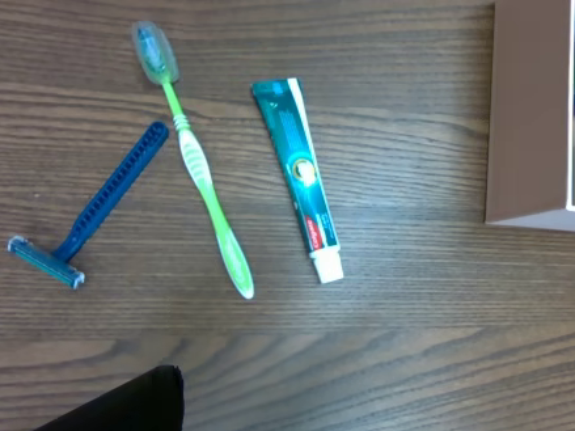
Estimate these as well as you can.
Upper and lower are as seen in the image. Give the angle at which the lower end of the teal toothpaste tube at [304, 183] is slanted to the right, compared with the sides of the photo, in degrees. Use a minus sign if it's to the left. 17
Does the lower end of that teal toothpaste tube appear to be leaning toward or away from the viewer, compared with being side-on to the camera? toward the viewer
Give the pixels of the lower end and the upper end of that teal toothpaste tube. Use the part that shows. [333, 280] and [273, 79]
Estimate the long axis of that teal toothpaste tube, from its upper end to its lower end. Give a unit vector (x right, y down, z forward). x=0.27, y=0.94, z=-0.19
